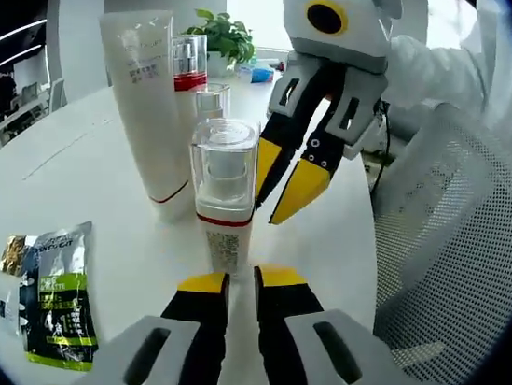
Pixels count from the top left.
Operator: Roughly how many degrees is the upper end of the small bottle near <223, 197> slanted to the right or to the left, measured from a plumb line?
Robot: Left by 3 deg
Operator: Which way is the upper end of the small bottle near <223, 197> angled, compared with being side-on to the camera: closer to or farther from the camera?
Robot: Closer
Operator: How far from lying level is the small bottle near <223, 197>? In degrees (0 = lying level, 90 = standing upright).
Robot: 82 deg
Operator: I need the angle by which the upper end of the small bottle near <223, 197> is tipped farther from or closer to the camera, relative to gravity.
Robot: Farther by 8 deg
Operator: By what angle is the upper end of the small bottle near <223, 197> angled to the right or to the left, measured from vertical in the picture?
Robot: Left by 4 deg
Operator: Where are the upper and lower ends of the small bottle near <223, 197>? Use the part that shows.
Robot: <218, 118> and <231, 275>
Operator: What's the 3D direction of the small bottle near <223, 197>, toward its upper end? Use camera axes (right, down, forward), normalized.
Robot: [0.03, -0.82, -0.58]
